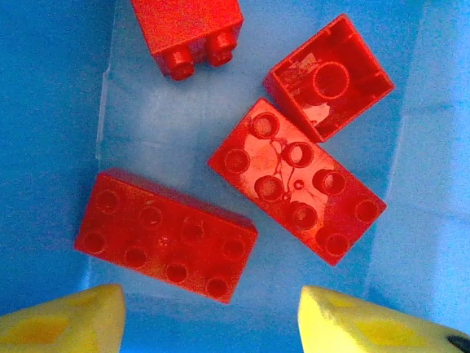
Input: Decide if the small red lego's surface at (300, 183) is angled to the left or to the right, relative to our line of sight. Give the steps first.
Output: Normal (right, down, forward): [0.08, 0.10, -0.99]
Result: Right.
